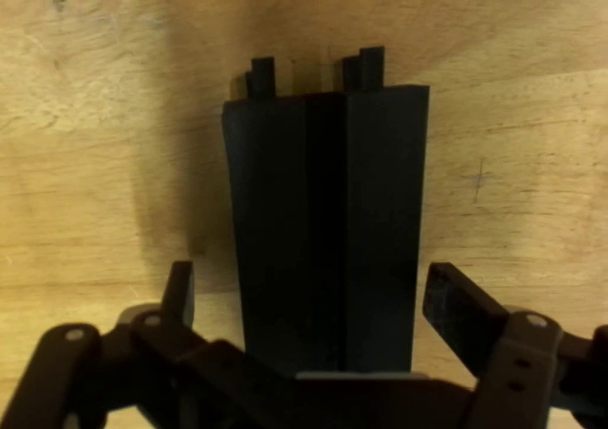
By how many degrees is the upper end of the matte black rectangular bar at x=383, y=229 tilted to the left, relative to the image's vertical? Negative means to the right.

-2

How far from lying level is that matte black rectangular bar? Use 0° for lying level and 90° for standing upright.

0°

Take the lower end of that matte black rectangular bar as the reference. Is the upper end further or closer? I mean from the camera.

closer

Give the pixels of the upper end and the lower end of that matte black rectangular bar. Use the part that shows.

x=388, y=86 and x=379, y=374

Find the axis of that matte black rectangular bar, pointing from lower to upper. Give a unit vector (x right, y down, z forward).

(-0.03, -0.94, -0.34)

